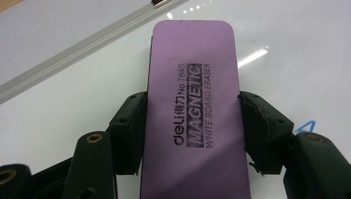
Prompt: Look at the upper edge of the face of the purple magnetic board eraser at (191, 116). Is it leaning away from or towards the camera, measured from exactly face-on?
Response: away

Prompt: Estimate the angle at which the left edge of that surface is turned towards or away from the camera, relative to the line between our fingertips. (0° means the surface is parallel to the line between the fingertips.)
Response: 1° away

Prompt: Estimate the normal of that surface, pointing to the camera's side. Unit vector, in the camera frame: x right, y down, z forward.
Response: x=-0.02, y=-0.32, z=-0.95

